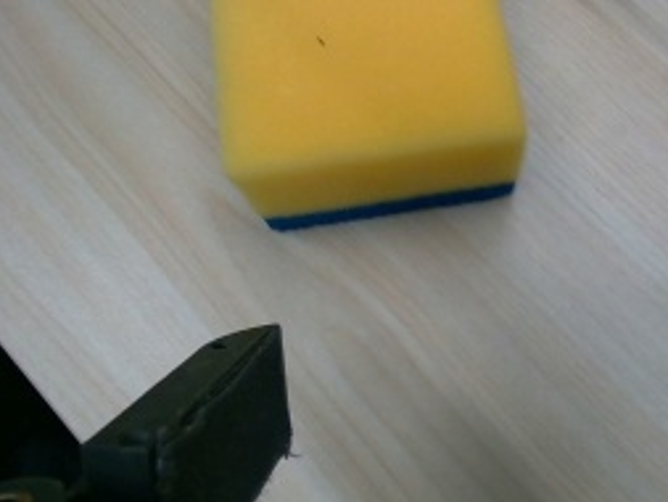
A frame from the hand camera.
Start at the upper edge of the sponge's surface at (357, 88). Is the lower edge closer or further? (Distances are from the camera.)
closer
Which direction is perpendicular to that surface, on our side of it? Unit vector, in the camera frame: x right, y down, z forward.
[-0.20, -0.30, -0.93]
